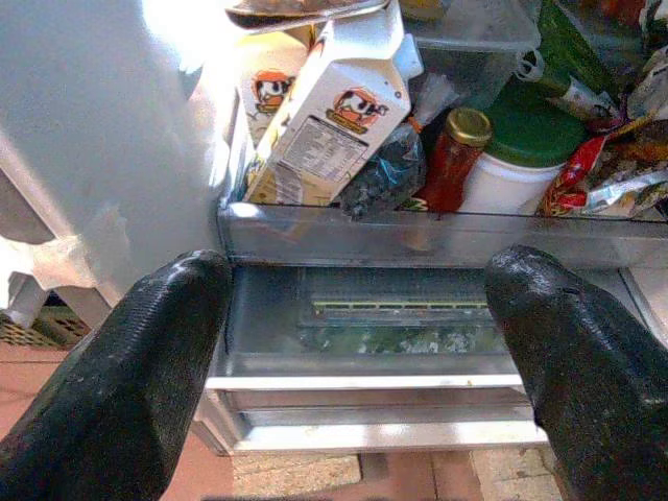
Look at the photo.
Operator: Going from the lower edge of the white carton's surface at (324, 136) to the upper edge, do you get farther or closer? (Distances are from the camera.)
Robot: closer
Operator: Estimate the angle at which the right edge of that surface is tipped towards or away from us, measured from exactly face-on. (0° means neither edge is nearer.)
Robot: towards us by 8 deg
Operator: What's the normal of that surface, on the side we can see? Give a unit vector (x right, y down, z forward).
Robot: x=-0.09, y=0.80, z=-0.59
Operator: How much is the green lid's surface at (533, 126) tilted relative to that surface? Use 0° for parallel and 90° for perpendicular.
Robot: 79 deg
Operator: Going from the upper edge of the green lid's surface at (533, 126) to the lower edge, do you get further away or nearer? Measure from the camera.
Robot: nearer
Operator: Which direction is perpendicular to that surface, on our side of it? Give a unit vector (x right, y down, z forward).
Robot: x=0.06, y=-0.43, z=-0.90
